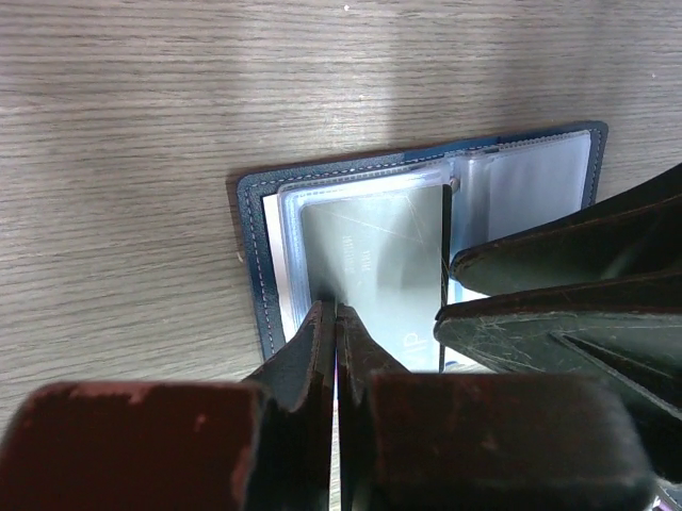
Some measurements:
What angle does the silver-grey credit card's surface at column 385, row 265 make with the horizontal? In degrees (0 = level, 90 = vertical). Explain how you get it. Normal (right, down, forward): (0.32, 0.33, -0.89)
Up: (0.36, 0.37, -0.85)
Result: 4°
